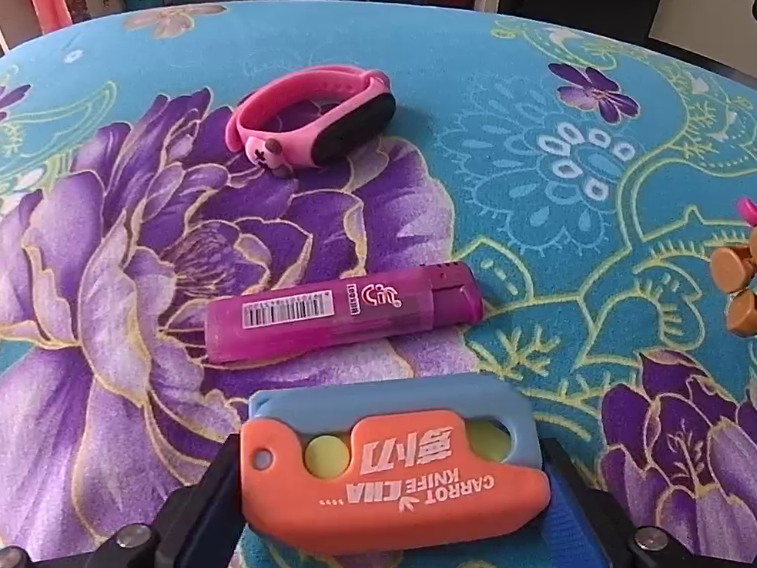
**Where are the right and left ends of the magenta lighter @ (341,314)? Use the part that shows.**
(480,287) and (203,341)

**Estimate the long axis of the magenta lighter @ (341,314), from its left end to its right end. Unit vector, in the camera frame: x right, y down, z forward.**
(0.98, -0.18, 0.09)

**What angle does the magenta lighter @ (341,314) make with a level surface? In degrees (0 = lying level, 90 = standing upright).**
2 deg

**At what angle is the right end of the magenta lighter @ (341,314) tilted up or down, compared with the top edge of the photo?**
11 deg up

